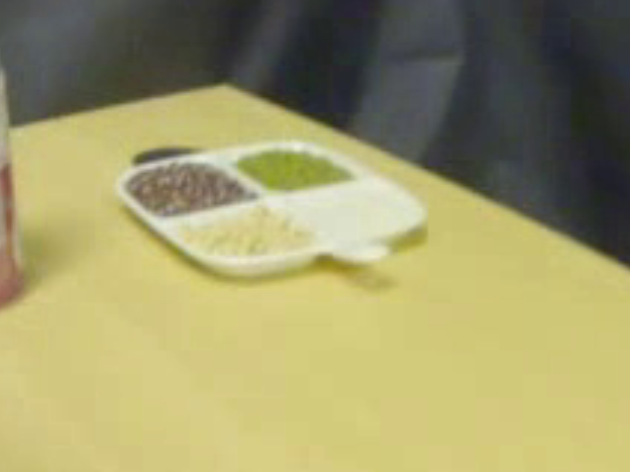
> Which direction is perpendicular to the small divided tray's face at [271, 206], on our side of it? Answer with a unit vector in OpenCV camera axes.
(0.04, -0.88, -0.48)
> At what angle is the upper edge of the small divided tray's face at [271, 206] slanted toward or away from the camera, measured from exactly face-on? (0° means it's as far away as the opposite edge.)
Away by 64 degrees
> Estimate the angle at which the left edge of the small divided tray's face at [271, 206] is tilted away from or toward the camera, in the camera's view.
Toward by 2 degrees
